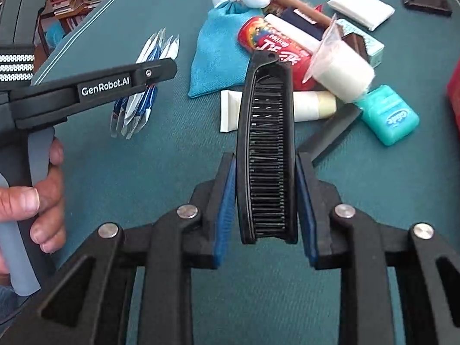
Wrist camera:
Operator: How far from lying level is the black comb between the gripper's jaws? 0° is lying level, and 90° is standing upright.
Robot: 11°
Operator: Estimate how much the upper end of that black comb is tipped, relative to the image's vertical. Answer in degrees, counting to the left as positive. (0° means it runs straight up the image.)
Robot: 0
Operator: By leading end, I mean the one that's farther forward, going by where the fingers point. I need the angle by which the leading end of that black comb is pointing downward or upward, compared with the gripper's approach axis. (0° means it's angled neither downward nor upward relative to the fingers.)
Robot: Up by 43°
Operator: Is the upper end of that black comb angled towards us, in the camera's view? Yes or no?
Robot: No
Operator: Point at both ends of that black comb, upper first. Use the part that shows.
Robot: (266, 49) and (267, 244)
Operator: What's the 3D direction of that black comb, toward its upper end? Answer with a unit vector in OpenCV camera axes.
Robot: x=0.05, y=-0.97, z=0.25
